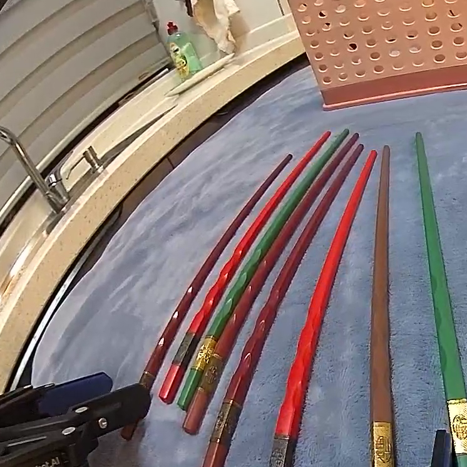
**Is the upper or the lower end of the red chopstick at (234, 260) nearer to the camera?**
the lower end

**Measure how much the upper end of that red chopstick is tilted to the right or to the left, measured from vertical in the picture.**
to the right by 32°

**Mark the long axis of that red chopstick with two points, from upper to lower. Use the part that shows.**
(329, 132) and (163, 402)

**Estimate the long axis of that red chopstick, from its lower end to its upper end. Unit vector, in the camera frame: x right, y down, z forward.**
[0.49, -0.69, 0.54]

